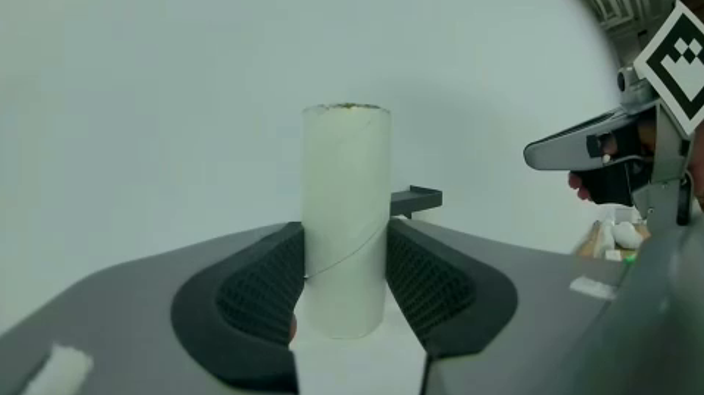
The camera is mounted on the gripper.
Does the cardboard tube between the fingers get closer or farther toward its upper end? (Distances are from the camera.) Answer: Closer.
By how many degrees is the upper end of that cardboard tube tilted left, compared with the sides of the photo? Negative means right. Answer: -3
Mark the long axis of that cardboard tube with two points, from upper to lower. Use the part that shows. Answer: column 350, row 103 and column 338, row 338
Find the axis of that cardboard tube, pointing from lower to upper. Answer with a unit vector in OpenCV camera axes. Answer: (0.05, -0.97, -0.26)
